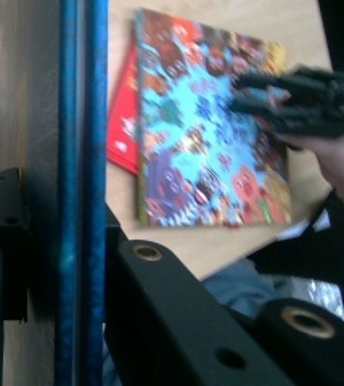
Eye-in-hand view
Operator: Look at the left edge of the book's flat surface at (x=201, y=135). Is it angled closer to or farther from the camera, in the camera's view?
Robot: closer to the camera
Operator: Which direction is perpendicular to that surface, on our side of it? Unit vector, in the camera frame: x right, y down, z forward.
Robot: x=0.73, y=-0.04, z=-0.68
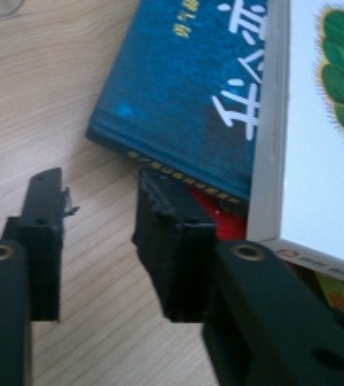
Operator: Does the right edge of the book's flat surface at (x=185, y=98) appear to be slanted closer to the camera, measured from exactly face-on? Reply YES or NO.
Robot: NO
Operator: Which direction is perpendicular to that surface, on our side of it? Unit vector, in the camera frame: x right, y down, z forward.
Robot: x=0.45, y=-0.32, z=-0.83
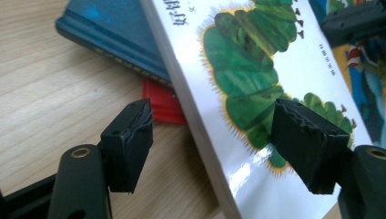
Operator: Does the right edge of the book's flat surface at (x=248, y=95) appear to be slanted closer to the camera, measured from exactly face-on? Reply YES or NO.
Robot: NO
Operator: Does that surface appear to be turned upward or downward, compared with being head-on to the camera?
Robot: upward
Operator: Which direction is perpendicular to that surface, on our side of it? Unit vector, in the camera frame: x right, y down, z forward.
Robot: x=0.41, y=-0.19, z=-0.89
